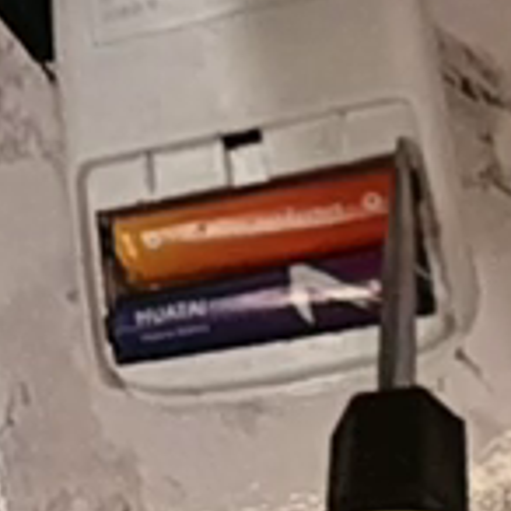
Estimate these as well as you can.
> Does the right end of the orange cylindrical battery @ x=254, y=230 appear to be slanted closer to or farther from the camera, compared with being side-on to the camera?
closer to the camera
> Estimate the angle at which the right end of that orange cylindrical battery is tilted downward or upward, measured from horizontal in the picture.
upward by 11 degrees
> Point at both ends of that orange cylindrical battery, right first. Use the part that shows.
x=397, y=201 and x=111, y=257
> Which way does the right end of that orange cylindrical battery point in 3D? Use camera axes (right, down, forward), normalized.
x=0.95, y=-0.18, z=-0.26
